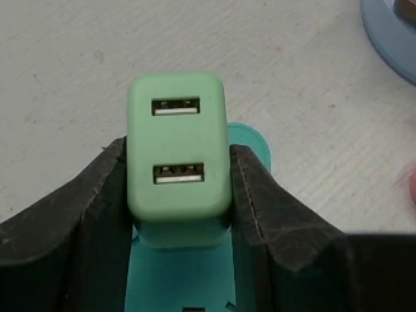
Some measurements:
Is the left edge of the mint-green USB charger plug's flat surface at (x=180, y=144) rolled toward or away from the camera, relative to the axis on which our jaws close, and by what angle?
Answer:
1 deg toward the camera
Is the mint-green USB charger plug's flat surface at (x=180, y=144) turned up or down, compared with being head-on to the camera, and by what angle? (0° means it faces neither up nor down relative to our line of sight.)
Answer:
22 deg up
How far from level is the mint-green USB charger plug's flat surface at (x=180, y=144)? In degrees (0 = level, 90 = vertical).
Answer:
5 deg
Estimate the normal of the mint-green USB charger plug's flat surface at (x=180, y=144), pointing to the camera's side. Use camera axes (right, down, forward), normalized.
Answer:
(0.01, -0.35, -0.94)
